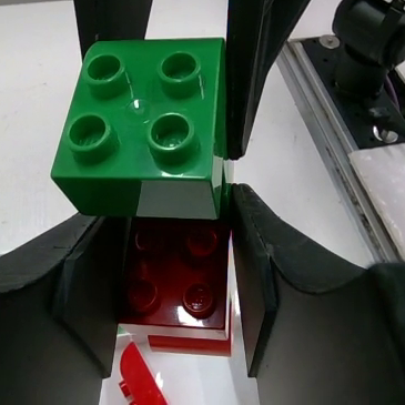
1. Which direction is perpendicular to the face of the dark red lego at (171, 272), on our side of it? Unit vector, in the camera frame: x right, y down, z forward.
[-0.05, -0.34, -0.94]
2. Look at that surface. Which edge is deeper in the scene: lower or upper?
upper
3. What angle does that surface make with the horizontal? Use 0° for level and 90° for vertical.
13°
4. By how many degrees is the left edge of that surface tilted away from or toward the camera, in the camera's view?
away by 7°
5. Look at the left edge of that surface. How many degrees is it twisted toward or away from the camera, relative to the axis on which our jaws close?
away by 4°
